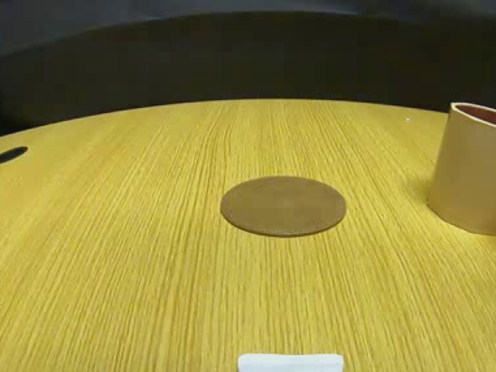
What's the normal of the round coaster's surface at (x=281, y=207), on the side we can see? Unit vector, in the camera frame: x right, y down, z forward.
(-0.04, -0.87, -0.49)
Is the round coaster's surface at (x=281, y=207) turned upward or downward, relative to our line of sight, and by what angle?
upward by 57°
